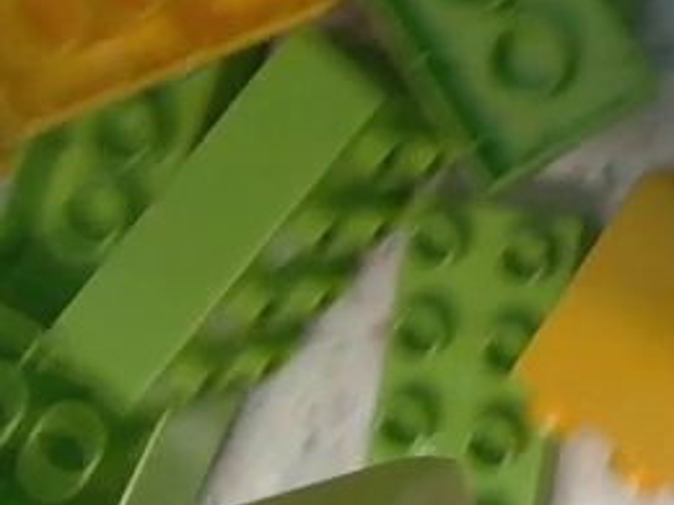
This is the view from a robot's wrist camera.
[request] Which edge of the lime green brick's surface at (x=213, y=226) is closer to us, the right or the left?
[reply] Right
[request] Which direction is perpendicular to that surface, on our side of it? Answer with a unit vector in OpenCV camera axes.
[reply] x=-0.50, y=0.08, z=-0.86
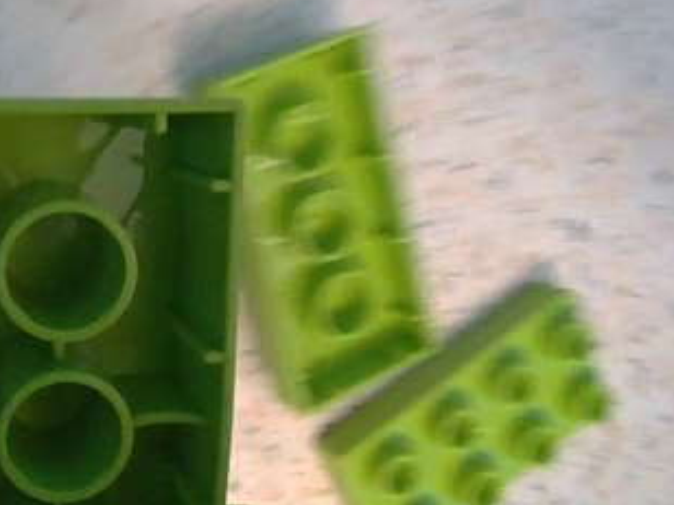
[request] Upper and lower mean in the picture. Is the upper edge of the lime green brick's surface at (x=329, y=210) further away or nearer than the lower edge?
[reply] Nearer
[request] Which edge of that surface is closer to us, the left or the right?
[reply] Left
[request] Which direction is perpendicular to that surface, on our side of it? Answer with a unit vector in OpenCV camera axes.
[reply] x=0.61, y=0.18, z=-0.77
